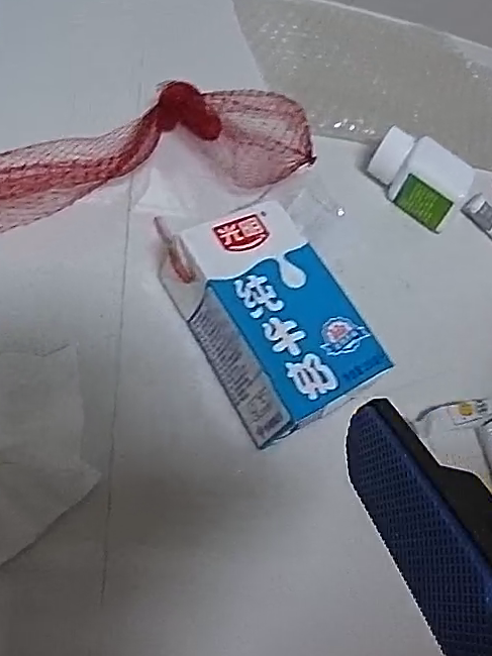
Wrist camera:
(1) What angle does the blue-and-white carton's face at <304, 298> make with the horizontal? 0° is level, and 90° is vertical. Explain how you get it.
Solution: Normal (right, down, forward): [0.31, -0.47, -0.83]
Up: [0.29, -0.46, -0.84]
Result: 1°
